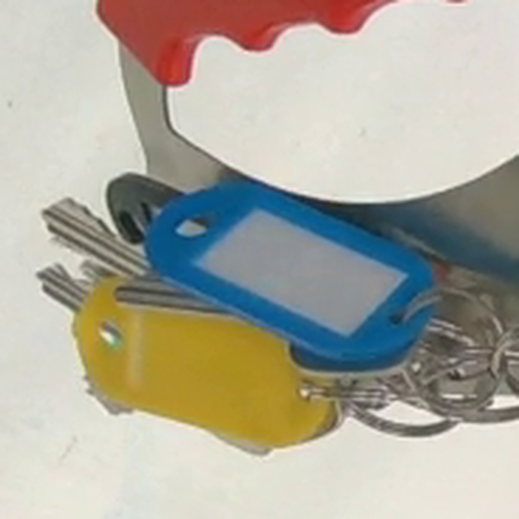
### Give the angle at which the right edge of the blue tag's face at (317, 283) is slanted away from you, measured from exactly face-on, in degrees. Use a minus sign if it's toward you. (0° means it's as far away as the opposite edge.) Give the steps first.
Normal (right, down, forward): (-0.47, -0.25, -0.85)
Result: -26

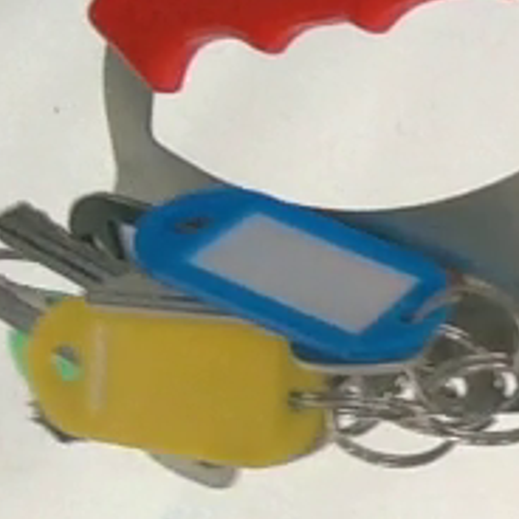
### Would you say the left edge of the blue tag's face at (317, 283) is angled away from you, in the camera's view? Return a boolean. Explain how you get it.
Normal (right, down, forward): (-0.28, -0.40, -0.87)
Result: True

